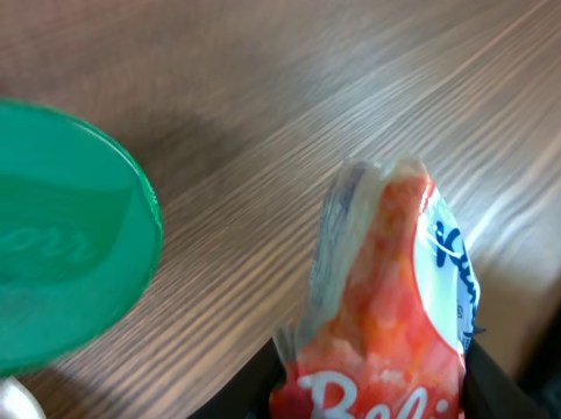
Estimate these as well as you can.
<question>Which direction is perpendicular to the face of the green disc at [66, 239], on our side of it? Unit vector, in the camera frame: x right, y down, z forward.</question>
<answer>x=0.28, y=0.03, z=-0.96</answer>
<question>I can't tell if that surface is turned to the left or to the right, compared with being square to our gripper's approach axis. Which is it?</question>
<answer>To the right</answer>
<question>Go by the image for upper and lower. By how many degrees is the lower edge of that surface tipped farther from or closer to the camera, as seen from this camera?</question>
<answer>Farther from the camera by 5 degrees</answer>
